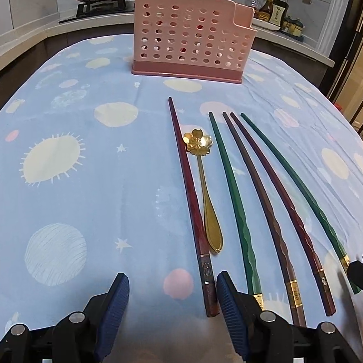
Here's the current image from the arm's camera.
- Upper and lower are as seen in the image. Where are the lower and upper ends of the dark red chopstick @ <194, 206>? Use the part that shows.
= <213, 316> and <169, 97>
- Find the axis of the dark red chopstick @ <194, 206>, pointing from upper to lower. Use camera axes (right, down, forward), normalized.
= x=0.14, y=0.78, z=-0.61
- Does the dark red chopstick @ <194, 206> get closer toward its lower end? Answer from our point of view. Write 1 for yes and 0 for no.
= 1
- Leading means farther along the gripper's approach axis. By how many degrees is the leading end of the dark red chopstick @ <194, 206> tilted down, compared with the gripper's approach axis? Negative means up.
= -47
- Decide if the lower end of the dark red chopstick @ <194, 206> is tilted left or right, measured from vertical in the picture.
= right
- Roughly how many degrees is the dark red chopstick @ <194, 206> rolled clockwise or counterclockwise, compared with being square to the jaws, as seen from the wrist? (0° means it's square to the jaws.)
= counterclockwise by 9°
